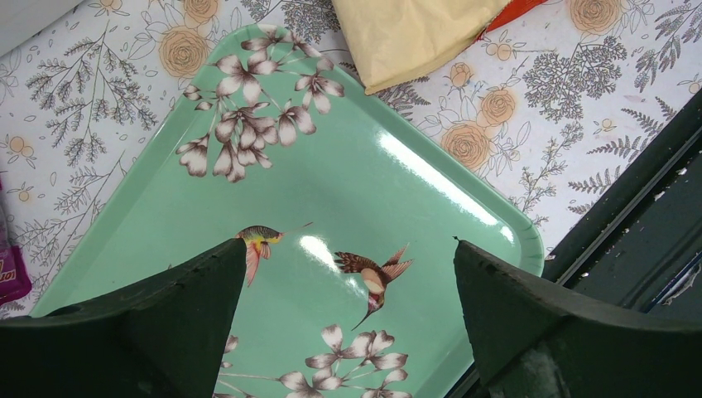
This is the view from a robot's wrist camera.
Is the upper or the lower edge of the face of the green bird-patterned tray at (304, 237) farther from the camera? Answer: The lower edge.
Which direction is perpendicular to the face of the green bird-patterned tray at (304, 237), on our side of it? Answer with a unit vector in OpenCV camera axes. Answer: [0.00, 0.08, -1.00]
